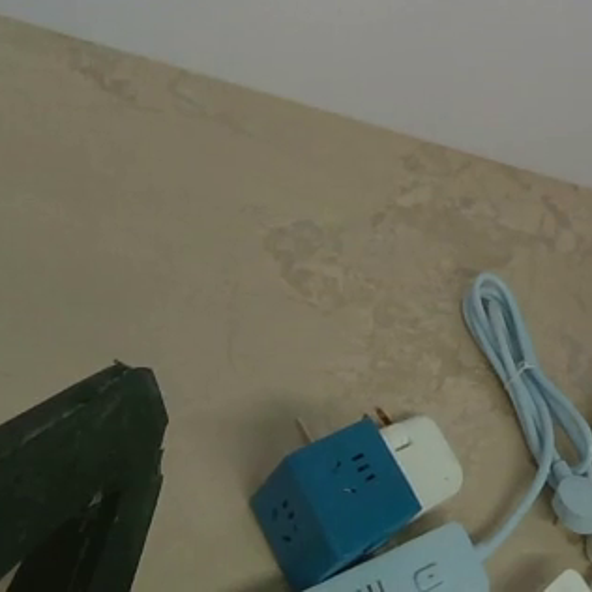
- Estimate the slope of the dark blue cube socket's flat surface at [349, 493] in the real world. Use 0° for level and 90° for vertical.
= 2 deg
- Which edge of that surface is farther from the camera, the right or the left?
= right
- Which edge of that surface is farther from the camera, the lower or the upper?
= upper
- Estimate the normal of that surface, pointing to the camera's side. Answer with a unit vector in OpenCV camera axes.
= x=0.36, y=-0.54, z=-0.76
